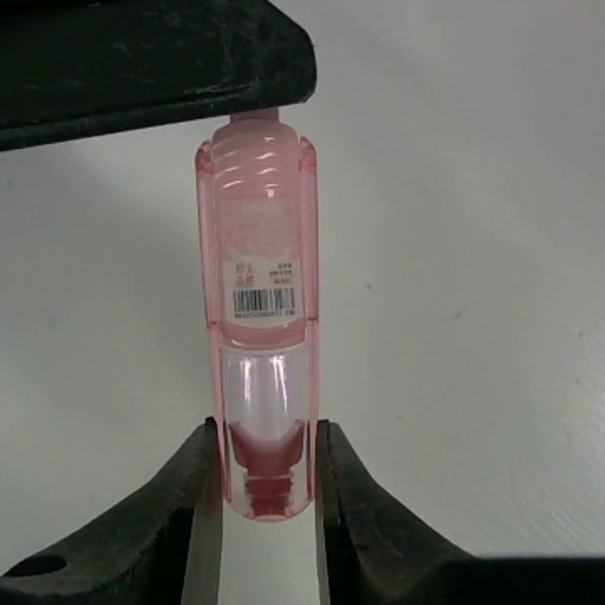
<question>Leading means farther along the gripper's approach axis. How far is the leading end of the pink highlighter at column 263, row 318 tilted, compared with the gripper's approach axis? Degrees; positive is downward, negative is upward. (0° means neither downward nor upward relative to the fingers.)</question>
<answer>-39</answer>
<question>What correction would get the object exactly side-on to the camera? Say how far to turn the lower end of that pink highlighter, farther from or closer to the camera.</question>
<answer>Turn it farther from the camera by 4°</answer>
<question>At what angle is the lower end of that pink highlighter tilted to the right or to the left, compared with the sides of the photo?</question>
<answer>To the right by 1°</answer>
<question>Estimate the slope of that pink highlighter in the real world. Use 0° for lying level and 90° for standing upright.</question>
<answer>12°</answer>
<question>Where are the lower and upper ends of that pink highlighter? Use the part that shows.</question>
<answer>column 268, row 520 and column 259, row 109</answer>
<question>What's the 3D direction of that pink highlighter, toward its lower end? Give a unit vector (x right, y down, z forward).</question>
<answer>x=0.02, y=1.00, z=-0.09</answer>
